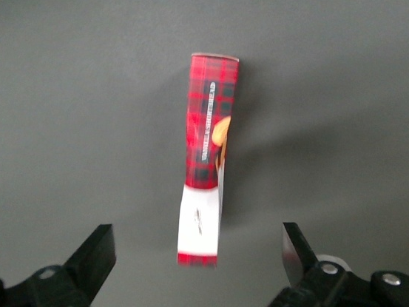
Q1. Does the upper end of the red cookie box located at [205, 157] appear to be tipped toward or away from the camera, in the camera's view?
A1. Toward

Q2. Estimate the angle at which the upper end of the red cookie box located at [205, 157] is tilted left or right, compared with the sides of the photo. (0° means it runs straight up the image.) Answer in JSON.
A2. {"direction": "right", "degrees": 6}

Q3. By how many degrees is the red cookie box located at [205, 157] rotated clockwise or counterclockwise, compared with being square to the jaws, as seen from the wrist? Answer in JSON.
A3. {"direction": "clockwise", "degrees": 7}

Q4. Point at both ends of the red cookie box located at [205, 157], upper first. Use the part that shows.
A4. [216, 55] and [194, 265]

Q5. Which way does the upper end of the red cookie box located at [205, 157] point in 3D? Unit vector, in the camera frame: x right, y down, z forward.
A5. (0.10, -0.94, -0.32)

